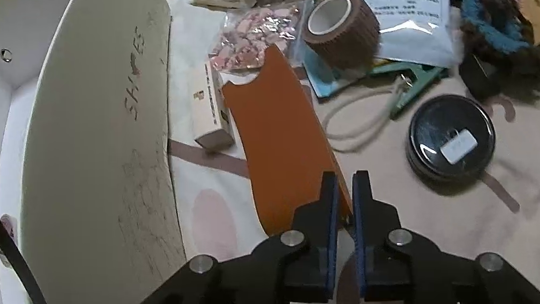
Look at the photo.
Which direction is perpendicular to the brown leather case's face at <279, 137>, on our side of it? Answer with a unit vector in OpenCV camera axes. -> x=-0.45, y=-0.33, z=-0.83
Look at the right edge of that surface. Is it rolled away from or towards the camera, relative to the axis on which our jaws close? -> Towards
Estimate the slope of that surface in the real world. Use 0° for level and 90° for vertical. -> 9°
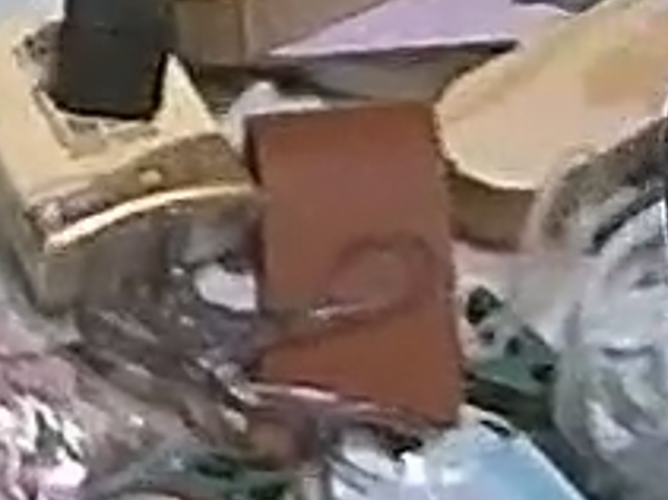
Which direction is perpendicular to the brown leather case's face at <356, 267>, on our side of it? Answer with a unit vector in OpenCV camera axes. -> x=0.11, y=-0.53, z=-0.84
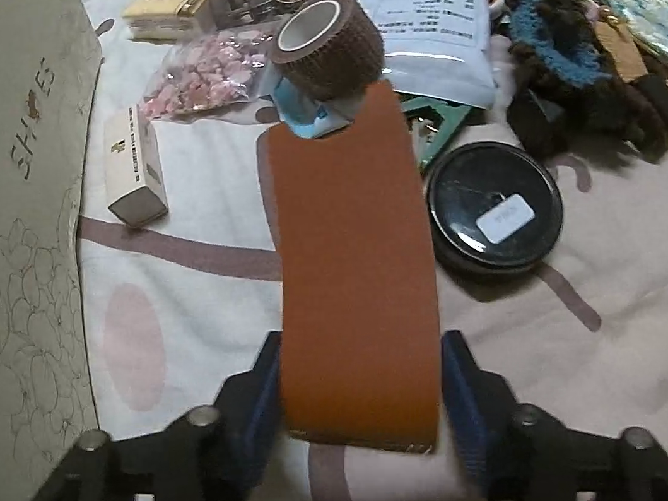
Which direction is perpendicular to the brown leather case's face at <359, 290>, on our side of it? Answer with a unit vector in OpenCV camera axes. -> x=-0.22, y=-0.26, z=-0.94
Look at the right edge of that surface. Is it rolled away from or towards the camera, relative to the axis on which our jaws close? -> Towards
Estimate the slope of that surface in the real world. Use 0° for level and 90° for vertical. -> 9°
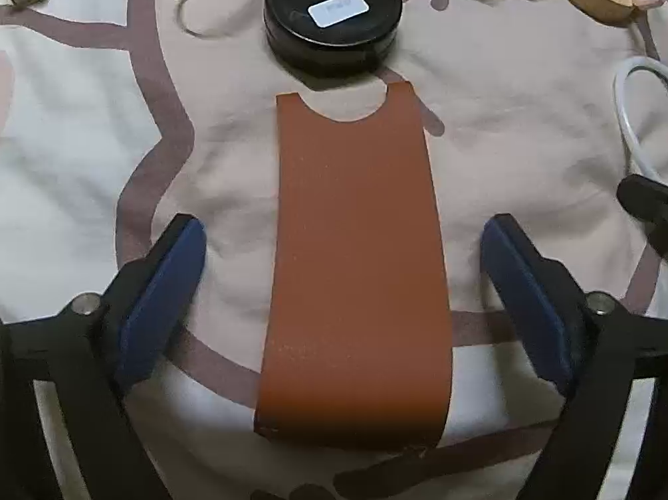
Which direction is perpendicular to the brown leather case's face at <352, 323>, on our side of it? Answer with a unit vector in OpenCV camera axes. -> x=-0.01, y=-0.37, z=-0.93
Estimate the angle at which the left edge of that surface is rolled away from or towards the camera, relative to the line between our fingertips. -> Away by 1°
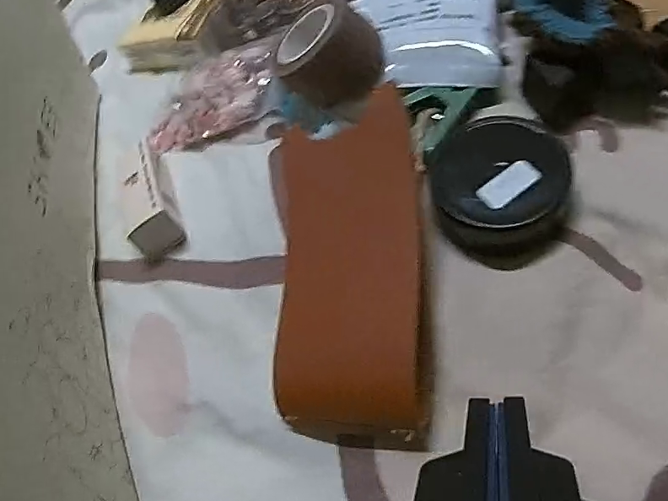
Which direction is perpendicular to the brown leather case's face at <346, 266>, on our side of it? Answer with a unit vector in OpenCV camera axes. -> x=-0.40, y=-0.47, z=-0.79
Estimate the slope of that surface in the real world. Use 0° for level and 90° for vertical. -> 6°
